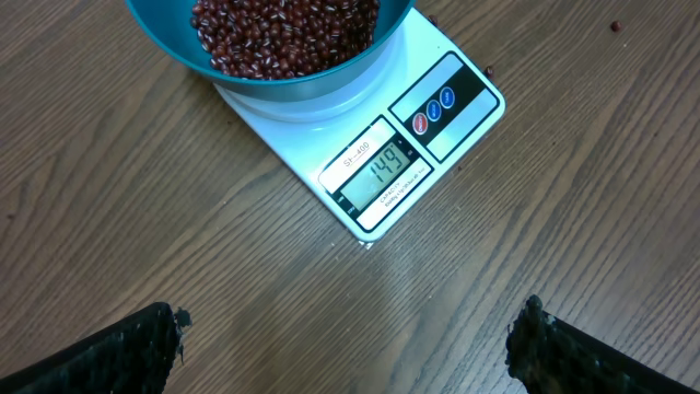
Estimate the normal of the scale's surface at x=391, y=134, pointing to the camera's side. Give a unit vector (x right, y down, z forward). [0.05, -0.09, -0.99]
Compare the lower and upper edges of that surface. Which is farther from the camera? upper
